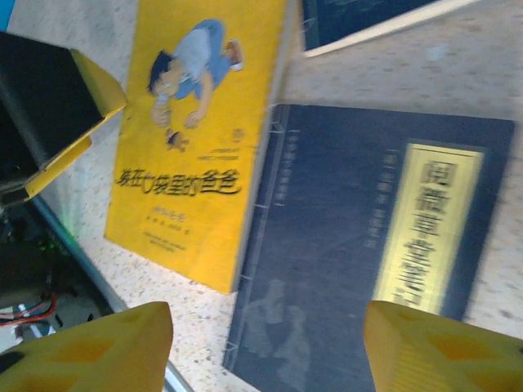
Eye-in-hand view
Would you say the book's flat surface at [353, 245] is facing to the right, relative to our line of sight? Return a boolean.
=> false
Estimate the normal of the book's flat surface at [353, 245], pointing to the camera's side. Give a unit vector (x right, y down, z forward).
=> [-0.54, 0.01, -0.84]
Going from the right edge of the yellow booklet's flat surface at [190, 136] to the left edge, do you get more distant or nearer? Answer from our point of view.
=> more distant
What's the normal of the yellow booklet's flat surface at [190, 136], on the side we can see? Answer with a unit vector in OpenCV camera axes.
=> [-0.52, -0.01, -0.85]
